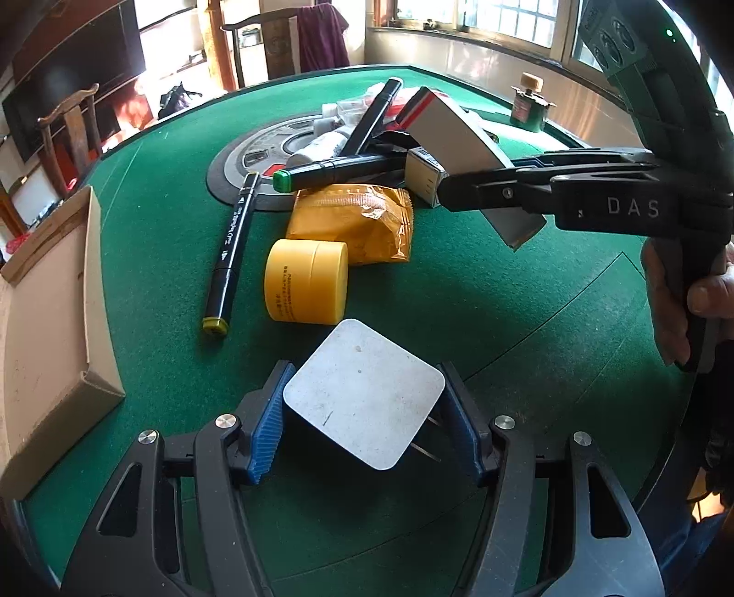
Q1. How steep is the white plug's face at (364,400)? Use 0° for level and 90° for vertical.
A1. 6°.

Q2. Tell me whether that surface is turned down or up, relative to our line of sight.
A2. Up.

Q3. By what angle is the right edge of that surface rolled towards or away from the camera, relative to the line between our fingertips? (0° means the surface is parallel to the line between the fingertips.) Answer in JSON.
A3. {"direction": "away", "degrees": 4}

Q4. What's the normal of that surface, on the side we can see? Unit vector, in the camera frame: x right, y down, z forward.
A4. x=0.09, y=-0.55, z=-0.83

